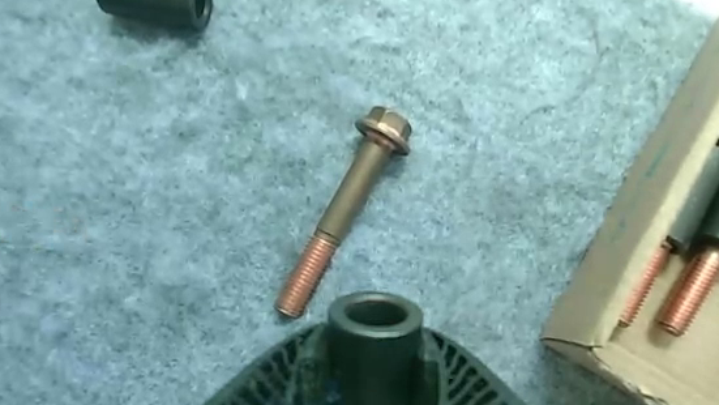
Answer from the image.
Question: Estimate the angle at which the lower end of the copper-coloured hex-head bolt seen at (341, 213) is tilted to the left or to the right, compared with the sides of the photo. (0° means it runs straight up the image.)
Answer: Left by 30 deg.

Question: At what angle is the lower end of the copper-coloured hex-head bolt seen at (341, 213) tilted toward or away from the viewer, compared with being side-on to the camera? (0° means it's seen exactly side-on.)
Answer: Toward by 3 deg.

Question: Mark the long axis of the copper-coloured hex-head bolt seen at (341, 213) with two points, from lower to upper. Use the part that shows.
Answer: (283, 314) and (397, 113)

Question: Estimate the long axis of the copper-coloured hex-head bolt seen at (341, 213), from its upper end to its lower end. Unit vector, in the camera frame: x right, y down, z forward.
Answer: [-0.49, 0.87, -0.09]

